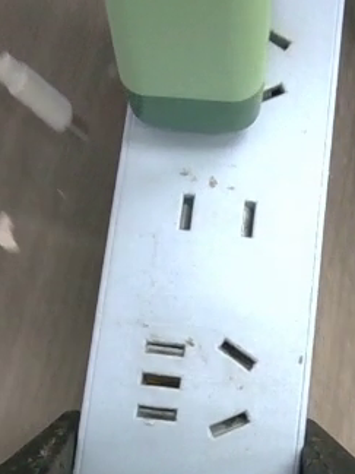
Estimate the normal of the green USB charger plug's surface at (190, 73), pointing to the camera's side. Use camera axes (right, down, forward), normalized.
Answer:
[-0.13, 0.88, -0.46]
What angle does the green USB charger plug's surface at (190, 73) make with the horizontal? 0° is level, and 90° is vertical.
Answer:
90°.
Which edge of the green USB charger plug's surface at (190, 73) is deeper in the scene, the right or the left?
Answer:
Left.
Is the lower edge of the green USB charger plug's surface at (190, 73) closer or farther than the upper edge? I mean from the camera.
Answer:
Farther.
